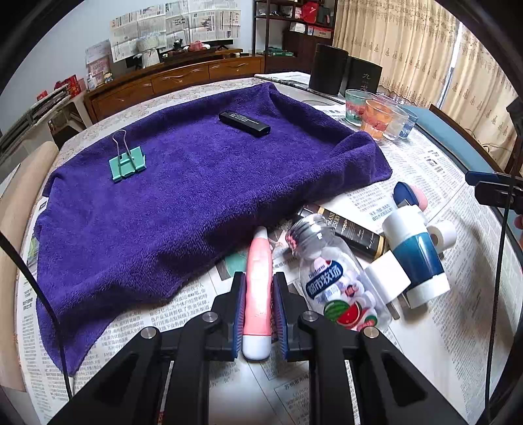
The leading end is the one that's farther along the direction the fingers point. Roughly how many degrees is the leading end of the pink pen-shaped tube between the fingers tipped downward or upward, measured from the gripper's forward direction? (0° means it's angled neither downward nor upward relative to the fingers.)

Up by 44 degrees

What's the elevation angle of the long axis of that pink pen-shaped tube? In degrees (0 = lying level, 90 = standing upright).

3 degrees

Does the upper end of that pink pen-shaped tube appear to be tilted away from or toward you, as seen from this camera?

Away

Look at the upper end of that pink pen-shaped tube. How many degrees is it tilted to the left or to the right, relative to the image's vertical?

Right by 3 degrees

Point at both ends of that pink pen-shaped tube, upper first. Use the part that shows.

(262, 227) and (255, 361)

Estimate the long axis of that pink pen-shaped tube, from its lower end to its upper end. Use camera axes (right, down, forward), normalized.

x=0.04, y=-0.82, z=0.58

